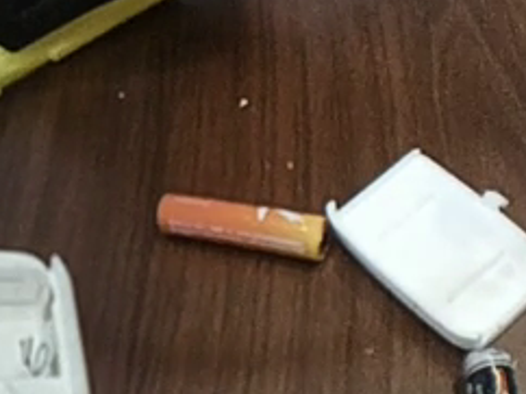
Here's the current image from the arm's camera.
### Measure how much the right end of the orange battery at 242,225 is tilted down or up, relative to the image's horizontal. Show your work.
Ends: right 326,238; left 157,213
Result: down by 8°

